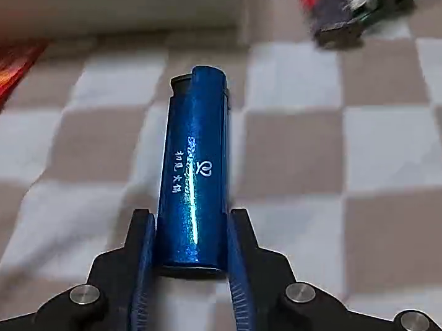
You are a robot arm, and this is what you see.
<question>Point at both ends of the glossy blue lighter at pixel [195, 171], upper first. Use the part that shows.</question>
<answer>[201, 66] and [188, 276]</answer>
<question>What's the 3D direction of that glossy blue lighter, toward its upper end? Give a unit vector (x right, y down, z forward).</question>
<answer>(0.02, -0.87, 0.49)</answer>
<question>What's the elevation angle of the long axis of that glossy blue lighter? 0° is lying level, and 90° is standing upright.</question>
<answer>4°</answer>
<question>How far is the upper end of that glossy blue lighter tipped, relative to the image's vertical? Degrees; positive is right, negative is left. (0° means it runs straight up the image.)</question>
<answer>3</answer>
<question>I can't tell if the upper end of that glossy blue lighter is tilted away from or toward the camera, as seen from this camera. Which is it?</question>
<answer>away</answer>
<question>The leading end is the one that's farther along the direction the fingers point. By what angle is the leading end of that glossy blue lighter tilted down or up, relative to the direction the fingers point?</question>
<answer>up by 40°</answer>
